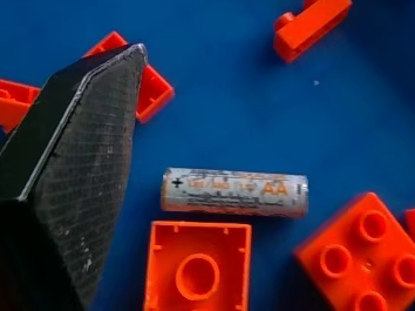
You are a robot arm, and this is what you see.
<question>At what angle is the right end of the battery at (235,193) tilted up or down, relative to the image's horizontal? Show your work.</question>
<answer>Ends: right (308,197); left (162,189)
Result: Down by 3 degrees.</answer>
